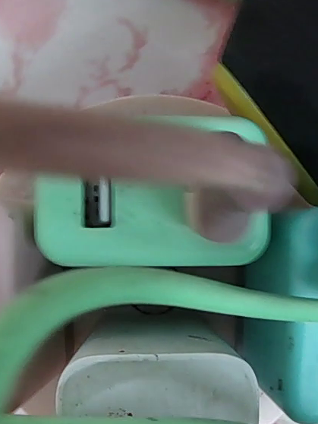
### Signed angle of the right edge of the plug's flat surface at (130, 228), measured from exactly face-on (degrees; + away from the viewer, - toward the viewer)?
2

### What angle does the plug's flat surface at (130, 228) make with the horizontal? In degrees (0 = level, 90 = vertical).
6 deg.

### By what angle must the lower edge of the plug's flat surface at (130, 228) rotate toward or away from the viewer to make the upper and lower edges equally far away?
Turn it toward the viewer by 4 deg.

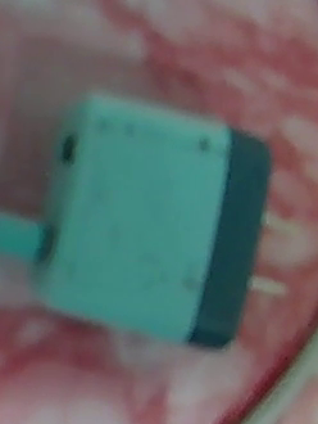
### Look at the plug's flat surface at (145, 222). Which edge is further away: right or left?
The right edge.

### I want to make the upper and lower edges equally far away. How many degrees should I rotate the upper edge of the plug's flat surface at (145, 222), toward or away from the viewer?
Turn it away from the viewer by 3 deg.

